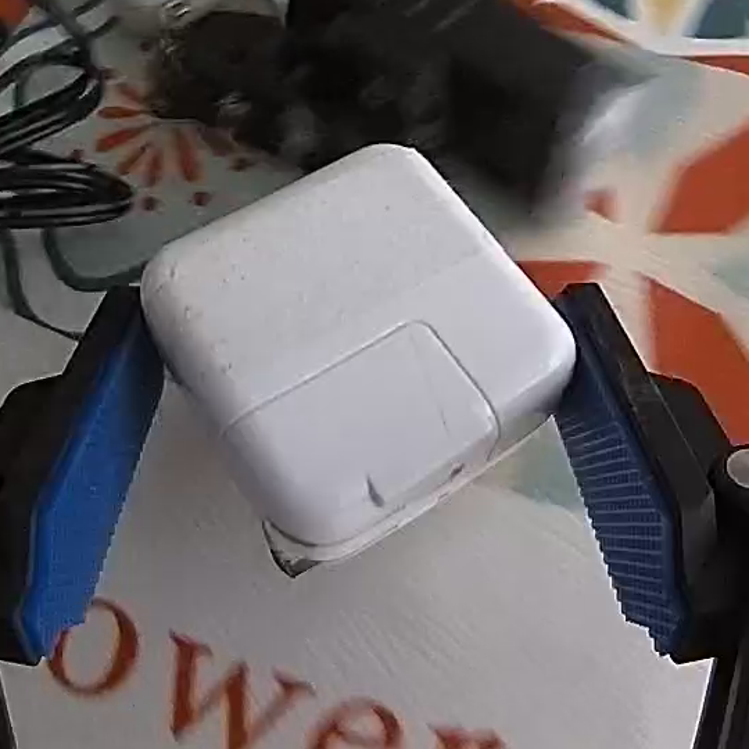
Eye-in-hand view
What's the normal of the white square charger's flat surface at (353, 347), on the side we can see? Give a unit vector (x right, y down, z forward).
x=0.07, y=-0.34, z=-0.94
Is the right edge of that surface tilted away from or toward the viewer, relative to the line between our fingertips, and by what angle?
2 deg away
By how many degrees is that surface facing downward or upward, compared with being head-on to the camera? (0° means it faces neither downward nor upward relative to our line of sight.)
22 deg up
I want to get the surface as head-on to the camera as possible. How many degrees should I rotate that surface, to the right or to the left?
turn it 3 deg left
